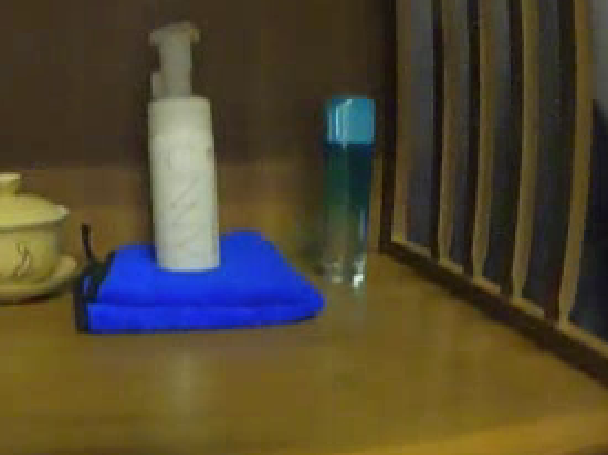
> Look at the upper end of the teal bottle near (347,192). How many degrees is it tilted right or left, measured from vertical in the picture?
Right by 2°
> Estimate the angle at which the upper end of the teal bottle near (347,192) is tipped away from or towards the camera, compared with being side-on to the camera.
Towards by 13°
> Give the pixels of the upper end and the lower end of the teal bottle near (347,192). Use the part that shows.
(349,97) and (341,287)
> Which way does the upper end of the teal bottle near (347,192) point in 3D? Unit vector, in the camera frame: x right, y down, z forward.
(0.03, -0.96, -0.28)
